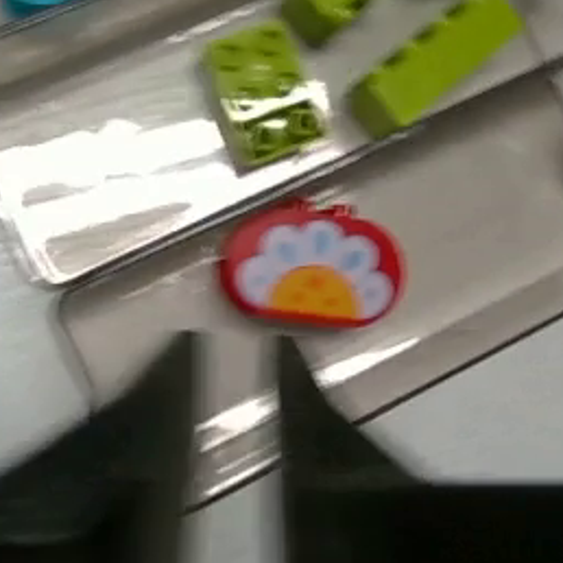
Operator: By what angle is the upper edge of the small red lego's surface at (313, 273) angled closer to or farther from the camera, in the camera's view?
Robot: Farther from the camera by 2°
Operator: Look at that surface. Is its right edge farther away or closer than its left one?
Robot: Farther away
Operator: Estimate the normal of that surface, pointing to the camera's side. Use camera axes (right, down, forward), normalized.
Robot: (0.21, -0.03, -0.98)
